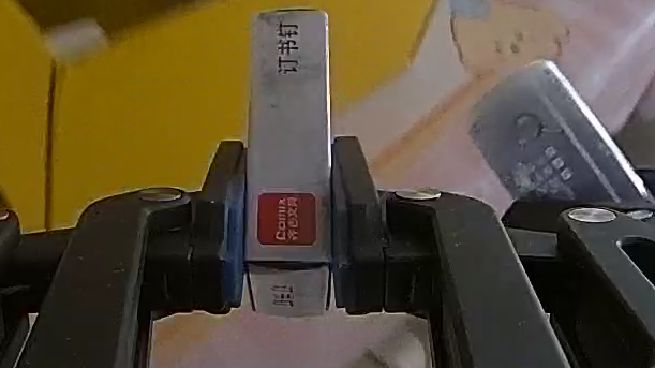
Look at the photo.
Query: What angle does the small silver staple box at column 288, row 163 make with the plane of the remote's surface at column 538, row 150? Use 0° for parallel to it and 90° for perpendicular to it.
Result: 34°
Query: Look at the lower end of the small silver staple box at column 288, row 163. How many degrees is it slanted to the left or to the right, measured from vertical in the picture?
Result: 0°
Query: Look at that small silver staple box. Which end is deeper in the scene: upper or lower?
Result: the upper end
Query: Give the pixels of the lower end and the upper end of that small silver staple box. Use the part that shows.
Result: column 288, row 315 and column 289, row 9
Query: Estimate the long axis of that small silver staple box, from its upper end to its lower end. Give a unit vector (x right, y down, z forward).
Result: [0.03, 0.83, -0.55]
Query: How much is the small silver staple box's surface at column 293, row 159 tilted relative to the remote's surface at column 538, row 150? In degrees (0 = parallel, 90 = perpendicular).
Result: 62°
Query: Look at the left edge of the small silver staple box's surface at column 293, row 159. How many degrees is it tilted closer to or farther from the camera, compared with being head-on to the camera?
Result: 1° closer to the camera
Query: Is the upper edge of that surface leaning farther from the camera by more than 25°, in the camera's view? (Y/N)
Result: Y
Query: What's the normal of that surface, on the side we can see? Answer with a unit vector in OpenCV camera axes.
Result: [0.05, -0.56, -0.83]
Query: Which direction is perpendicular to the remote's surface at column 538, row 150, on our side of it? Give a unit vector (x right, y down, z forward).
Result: [-0.64, 0.19, -0.74]
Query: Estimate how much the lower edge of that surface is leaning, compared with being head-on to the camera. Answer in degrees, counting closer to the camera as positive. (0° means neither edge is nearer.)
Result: -11
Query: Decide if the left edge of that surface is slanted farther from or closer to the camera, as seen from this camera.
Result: farther from the camera
